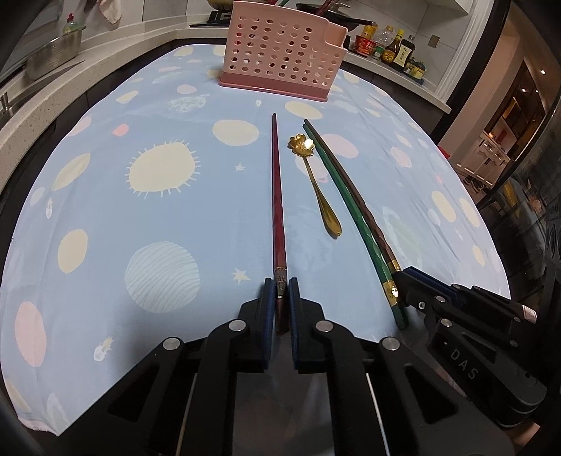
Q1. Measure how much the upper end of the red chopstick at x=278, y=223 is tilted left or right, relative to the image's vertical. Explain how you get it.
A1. Ends: upper x=273, y=113; lower x=283, y=333
Result: 2° left

